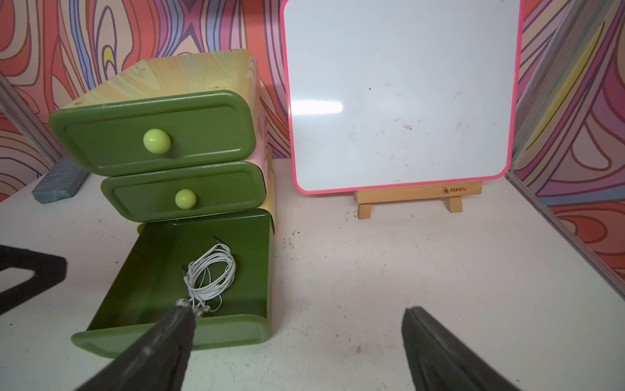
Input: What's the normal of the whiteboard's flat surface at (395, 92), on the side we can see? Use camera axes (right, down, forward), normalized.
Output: [0.03, 0.18, -0.98]
